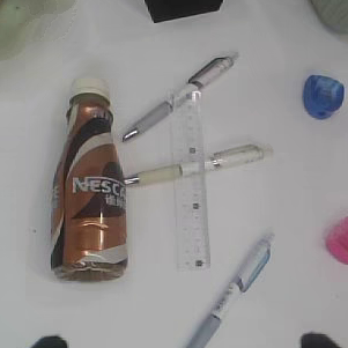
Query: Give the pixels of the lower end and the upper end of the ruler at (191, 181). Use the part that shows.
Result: (193, 269) and (188, 90)
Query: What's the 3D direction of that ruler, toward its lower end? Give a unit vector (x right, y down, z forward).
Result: x=0.02, y=0.95, z=-0.31
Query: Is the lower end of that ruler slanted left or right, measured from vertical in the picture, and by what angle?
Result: 1° right.
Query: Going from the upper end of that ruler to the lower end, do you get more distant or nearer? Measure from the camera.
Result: Nearer.
